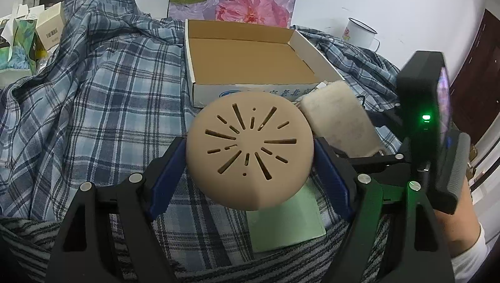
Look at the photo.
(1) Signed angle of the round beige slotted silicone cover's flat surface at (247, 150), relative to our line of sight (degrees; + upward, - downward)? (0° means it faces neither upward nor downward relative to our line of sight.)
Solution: 21
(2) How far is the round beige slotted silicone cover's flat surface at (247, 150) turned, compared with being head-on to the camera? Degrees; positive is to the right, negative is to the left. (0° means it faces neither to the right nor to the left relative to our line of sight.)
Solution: -1
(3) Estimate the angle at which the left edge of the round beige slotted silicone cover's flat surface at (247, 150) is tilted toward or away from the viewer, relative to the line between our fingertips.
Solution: Away by 1°
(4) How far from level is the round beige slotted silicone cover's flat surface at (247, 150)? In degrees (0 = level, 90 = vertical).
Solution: 15°
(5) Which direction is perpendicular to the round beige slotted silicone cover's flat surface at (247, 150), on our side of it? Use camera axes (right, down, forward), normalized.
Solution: x=-0.01, y=-0.41, z=-0.91
